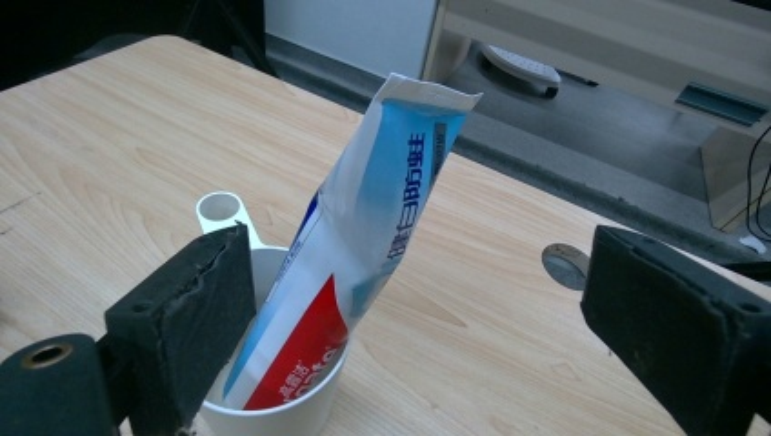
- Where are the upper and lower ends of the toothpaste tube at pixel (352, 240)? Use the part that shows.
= (444, 74) and (253, 419)
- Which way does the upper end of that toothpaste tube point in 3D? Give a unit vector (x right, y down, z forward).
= (0.47, -0.83, -0.29)
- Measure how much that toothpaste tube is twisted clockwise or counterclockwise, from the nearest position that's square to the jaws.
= CW by 28°
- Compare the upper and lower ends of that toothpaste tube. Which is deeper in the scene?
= lower
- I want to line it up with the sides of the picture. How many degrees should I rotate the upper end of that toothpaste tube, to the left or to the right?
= turn it left by 29°
